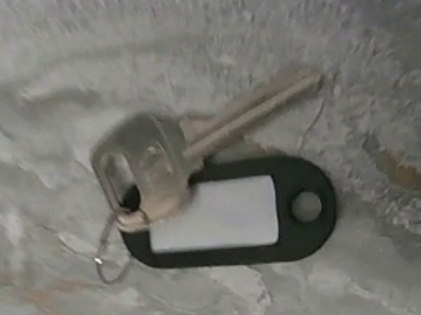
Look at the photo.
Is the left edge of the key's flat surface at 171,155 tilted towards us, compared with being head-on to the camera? No.
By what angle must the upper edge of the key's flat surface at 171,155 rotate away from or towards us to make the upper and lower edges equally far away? Turn it away from us by 2 degrees.
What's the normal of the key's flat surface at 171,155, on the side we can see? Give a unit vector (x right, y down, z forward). [-0.33, 0.04, -0.94]
